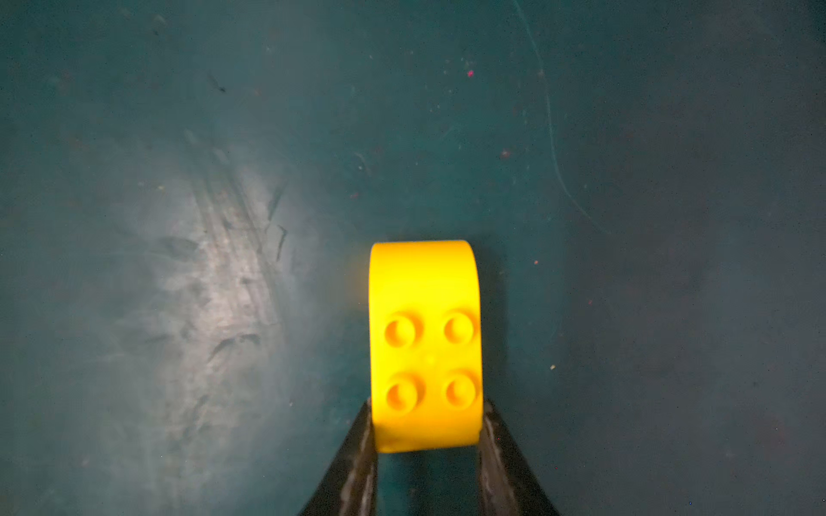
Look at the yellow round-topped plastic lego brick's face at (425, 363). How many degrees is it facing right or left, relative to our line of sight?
Right by 6 deg.
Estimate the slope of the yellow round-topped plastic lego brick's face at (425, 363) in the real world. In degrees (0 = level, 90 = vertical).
1 deg.
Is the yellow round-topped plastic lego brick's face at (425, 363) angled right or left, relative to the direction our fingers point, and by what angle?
Right by 6 deg.
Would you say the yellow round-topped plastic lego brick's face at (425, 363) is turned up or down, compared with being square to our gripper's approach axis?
Up.
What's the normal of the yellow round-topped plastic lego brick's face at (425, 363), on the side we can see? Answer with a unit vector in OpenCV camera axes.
[0.06, -0.05, -1.00]
